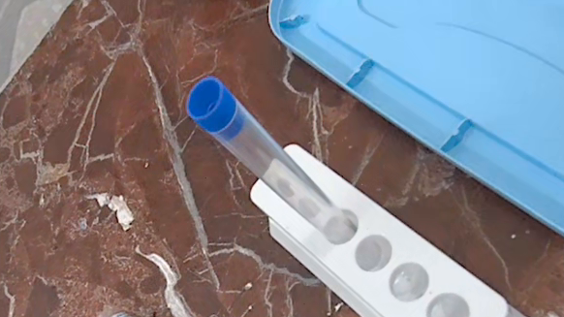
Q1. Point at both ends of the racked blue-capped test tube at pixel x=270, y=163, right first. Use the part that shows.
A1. x=349, y=238 and x=191, y=89

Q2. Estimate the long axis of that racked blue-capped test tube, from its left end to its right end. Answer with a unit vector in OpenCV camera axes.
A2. [0.44, 0.41, 0.80]

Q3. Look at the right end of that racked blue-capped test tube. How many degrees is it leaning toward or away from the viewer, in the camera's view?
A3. 55 deg away

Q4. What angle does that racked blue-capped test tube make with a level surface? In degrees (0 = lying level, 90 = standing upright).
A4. 88 deg

